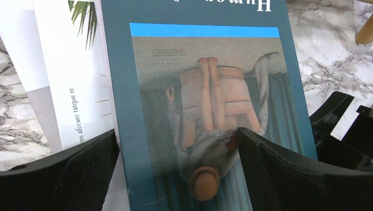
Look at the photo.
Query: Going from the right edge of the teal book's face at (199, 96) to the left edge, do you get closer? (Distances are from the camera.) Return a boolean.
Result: True
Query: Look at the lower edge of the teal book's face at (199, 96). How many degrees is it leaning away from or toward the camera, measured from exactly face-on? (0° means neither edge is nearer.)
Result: 10 degrees toward.
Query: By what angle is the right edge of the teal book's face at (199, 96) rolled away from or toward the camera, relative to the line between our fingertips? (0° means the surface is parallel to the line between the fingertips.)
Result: 18 degrees away.
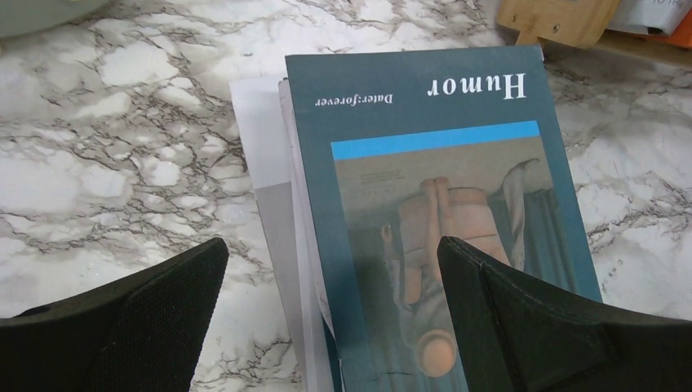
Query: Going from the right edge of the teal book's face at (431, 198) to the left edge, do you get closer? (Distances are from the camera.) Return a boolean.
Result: True
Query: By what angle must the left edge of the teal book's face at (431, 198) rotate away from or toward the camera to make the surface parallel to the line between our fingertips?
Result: Turn it 13 degrees away from the camera.
